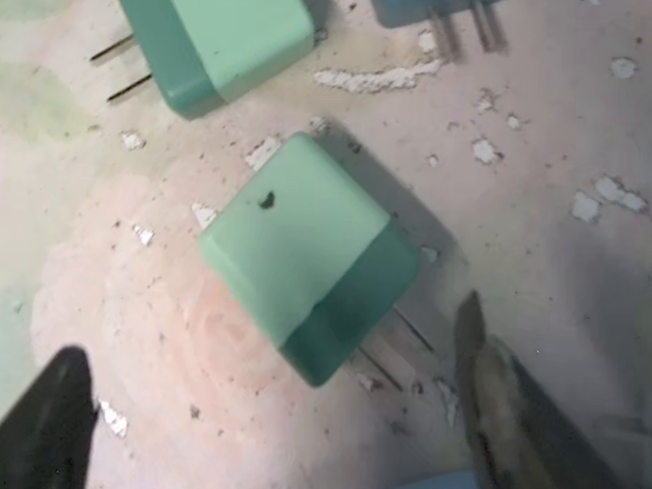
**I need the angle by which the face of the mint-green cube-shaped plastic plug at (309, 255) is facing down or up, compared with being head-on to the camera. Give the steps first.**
Normal (right, down, forward): [0.00, 0.00, -1.00]
Result: 1° down

